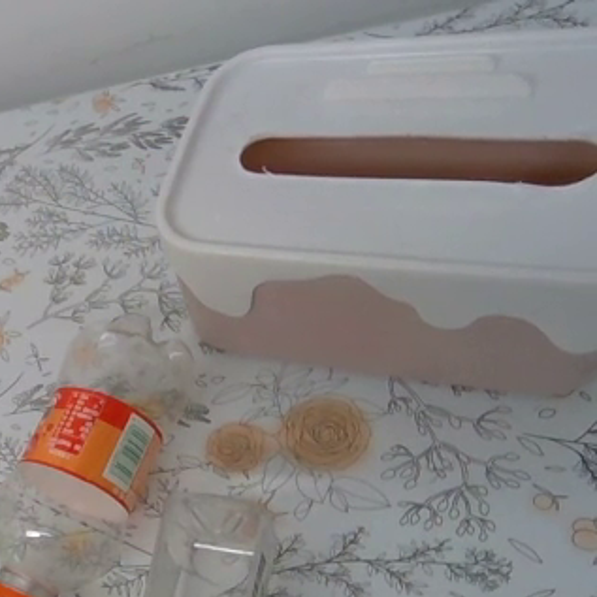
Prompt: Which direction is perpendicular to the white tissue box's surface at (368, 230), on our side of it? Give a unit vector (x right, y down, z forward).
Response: (-0.04, -0.59, -0.80)

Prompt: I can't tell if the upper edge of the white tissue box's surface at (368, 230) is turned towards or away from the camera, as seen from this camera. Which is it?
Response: Away.

